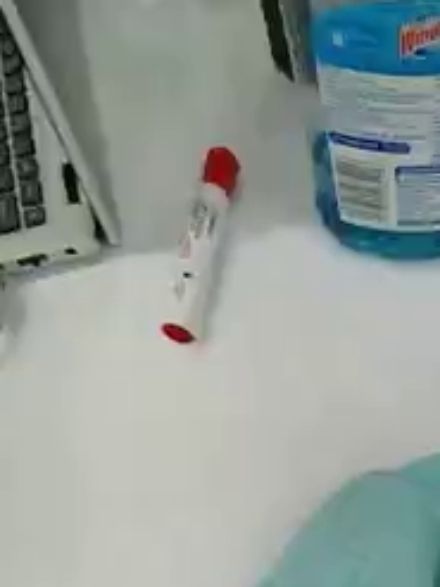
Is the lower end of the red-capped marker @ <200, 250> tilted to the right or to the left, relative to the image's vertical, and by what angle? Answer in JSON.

{"direction": "left", "degrees": 13}

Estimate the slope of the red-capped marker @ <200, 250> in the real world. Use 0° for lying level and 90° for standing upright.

2 degrees

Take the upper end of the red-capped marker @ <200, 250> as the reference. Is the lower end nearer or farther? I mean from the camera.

nearer

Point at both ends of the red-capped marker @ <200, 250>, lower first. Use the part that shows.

<179, 342> and <225, 147>

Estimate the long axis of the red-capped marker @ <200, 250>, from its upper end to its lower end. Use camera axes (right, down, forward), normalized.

(-0.23, 0.78, -0.58)

